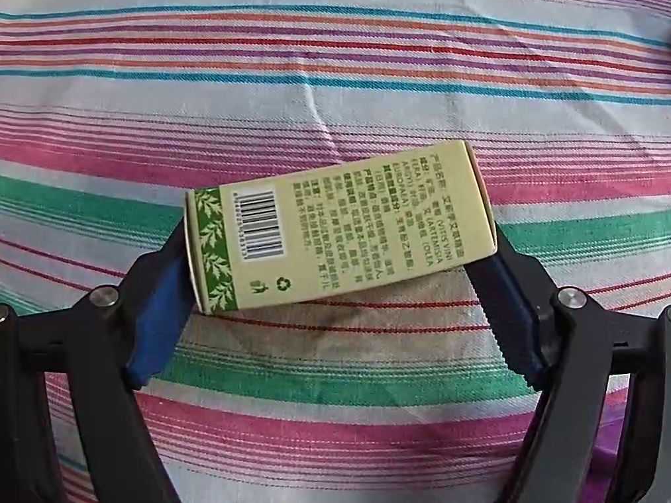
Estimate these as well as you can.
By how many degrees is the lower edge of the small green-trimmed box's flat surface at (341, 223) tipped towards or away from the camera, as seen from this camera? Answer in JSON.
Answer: {"direction": "towards", "degrees": 6}
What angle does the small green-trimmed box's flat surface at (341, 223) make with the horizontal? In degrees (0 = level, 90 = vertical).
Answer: 2°
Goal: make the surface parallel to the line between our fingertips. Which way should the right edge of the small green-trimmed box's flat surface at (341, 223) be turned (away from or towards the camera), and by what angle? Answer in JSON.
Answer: {"turn": "none", "degrees": 0}
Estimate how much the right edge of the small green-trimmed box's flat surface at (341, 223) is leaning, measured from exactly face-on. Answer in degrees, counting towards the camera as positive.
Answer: 0
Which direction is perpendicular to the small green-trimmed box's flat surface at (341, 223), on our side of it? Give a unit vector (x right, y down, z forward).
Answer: x=-0.01, y=-0.04, z=-1.00
